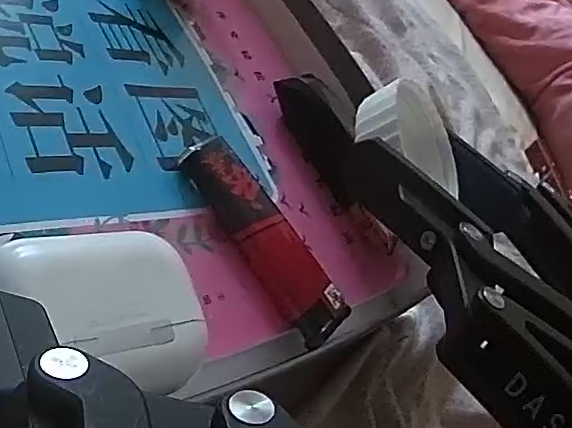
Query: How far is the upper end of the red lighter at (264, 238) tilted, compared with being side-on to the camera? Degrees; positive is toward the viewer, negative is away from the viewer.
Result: 0
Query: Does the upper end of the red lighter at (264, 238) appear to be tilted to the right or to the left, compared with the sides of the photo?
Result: left
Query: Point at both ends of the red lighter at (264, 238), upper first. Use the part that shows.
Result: (195, 141) and (327, 337)
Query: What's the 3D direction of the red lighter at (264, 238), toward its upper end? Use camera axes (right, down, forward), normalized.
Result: x=-0.61, y=-0.79, z=0.00
